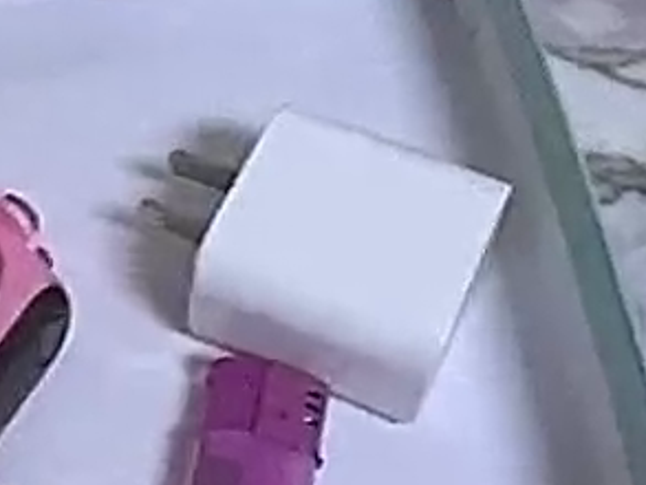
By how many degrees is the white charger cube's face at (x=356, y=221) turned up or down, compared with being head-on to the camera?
33 degrees up
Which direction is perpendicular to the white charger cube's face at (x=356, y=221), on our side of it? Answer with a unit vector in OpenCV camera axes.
x=0.07, y=-0.53, z=-0.84
